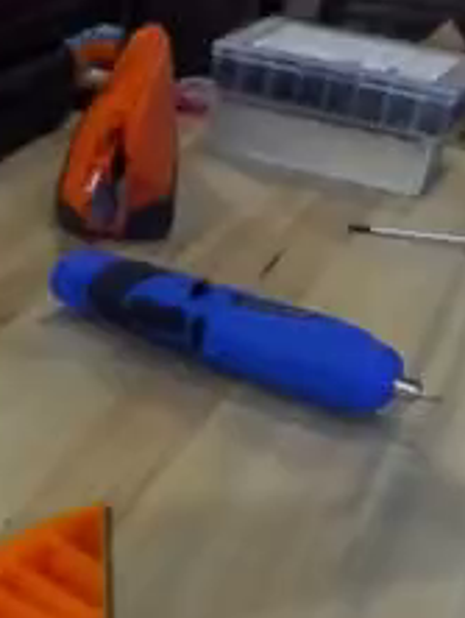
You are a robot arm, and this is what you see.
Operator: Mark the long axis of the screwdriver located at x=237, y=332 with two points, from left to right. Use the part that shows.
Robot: x=54, y=266 and x=423, y=399
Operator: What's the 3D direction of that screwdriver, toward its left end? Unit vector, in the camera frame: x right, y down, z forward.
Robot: x=-0.87, y=-0.31, z=0.37
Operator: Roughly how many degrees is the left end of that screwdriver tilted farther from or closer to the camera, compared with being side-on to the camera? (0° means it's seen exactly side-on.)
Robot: Farther by 22°.
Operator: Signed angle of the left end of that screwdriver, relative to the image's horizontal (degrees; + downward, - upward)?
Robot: -20
